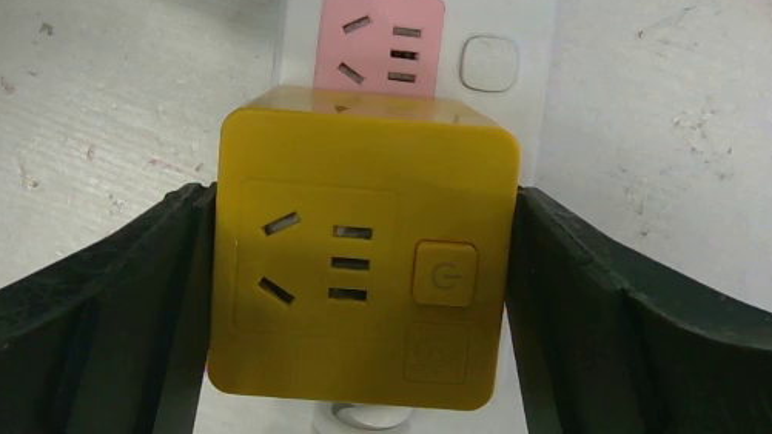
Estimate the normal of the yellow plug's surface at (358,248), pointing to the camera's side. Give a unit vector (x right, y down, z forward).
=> [0.03, 0.25, -0.97]
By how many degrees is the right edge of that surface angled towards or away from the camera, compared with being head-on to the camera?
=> 0°
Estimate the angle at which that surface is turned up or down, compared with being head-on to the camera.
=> 17° down
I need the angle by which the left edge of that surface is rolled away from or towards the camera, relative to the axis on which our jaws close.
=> 0°
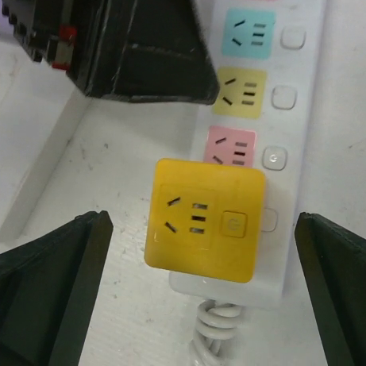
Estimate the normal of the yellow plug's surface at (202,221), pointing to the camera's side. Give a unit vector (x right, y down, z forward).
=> [-0.25, -0.01, -0.97]
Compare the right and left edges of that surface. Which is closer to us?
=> the right edge
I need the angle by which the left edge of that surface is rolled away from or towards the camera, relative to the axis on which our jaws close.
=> 11° away from the camera
